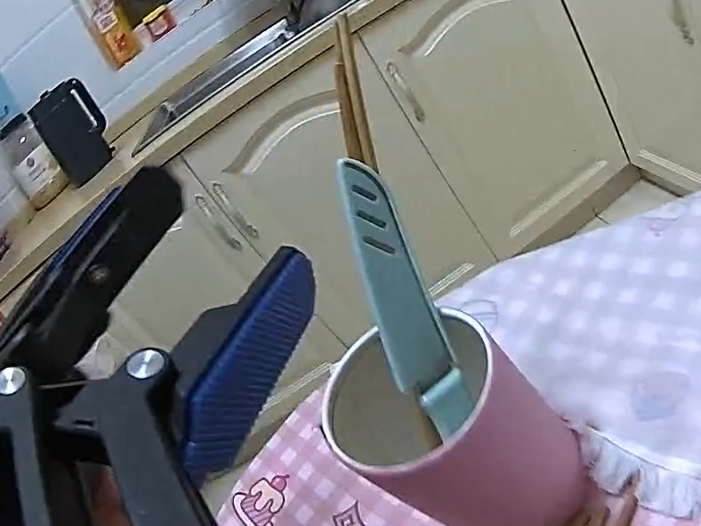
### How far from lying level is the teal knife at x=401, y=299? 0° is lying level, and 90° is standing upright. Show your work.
Ends: upper x=351, y=157; lower x=459, y=436
Axis, lower to upper (right, down, forward): (-0.33, -0.94, -0.11)
Up: (-0.56, -0.66, -0.49)
Result: 59°.

